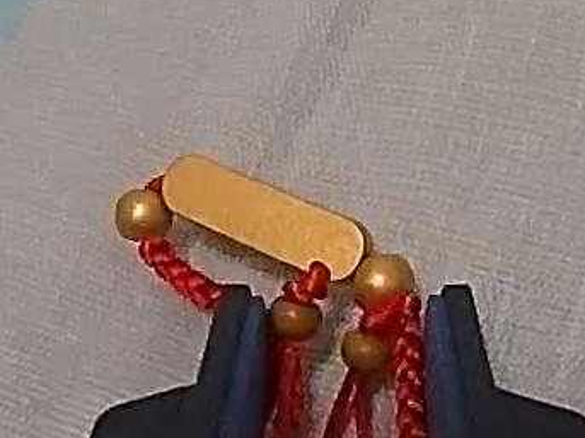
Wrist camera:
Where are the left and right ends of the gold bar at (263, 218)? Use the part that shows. (163, 178) and (364, 257)
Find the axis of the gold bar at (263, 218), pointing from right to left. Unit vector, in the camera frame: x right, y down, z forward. x=-0.86, y=-0.33, z=0.39
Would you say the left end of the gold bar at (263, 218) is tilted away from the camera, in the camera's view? yes
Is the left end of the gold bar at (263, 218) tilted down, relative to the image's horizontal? no
